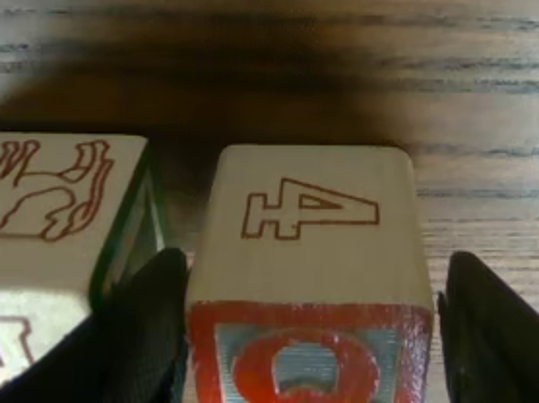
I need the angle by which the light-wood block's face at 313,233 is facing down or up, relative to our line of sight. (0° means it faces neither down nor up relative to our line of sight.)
up by 44°
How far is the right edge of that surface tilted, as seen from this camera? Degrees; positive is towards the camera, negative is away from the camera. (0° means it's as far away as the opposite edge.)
0
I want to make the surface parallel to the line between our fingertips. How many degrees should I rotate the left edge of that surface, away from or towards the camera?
0°
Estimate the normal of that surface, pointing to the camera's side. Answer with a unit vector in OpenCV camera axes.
[-0.04, -0.73, -0.68]
